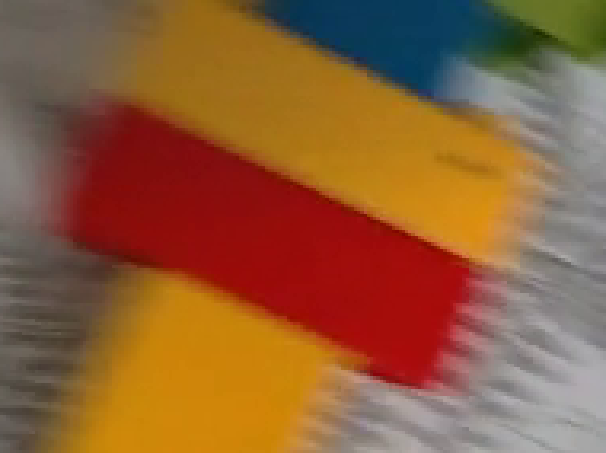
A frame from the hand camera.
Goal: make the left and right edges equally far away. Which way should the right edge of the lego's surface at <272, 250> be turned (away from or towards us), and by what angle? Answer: turn it 7 deg towards us
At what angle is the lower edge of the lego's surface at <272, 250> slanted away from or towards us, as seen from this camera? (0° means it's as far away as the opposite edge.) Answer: 1 deg towards
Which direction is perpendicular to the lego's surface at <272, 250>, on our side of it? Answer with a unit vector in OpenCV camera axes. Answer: x=0.15, y=-0.03, z=-0.99
